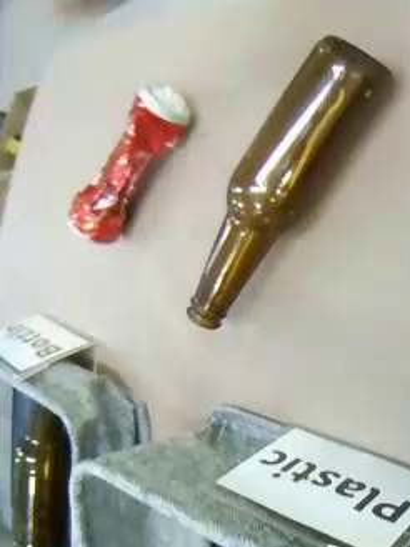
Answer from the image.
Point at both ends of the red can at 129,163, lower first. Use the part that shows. 86,237 and 178,92
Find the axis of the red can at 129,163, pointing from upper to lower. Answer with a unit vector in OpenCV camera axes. x=-0.53, y=0.77, z=0.36
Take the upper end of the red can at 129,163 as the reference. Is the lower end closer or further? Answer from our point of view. Further.
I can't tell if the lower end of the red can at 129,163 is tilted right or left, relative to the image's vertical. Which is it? Left.
